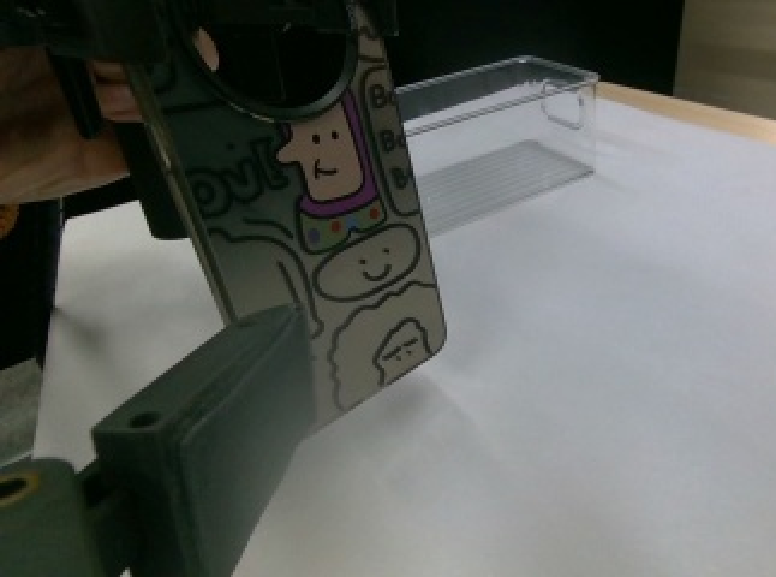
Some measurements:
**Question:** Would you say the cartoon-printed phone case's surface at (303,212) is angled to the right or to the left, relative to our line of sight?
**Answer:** Right

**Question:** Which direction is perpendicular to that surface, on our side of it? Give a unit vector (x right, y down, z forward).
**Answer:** x=0.51, y=0.18, z=-0.84

